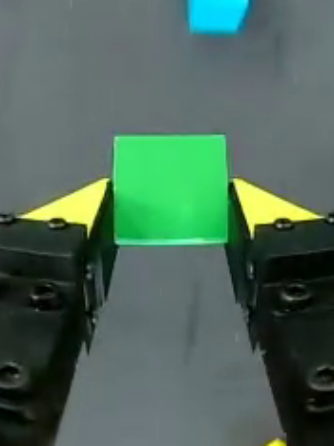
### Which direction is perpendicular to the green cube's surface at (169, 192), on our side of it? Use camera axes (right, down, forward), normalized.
(-0.03, -0.09, -1.00)

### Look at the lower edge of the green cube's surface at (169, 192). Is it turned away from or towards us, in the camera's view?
Towards us.

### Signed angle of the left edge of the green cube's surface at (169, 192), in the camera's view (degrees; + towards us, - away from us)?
-2

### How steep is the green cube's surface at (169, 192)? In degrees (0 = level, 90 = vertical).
6°.

